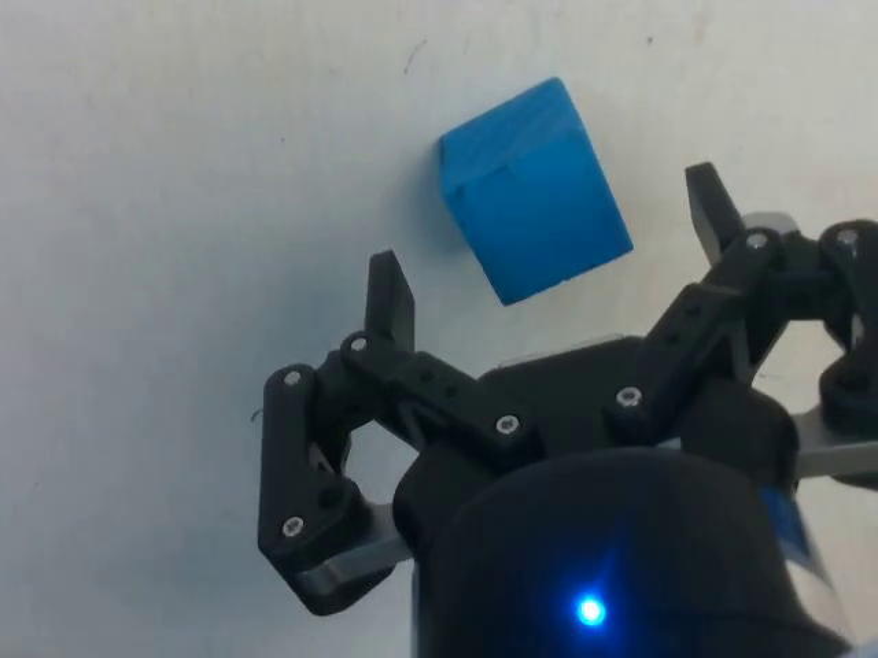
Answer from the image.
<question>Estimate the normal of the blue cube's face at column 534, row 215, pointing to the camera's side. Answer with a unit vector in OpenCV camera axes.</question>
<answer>x=0.01, y=0.57, z=-0.82</answer>
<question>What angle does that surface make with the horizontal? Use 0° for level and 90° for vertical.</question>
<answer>2 degrees</answer>
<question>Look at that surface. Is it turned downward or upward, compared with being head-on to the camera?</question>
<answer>down</answer>
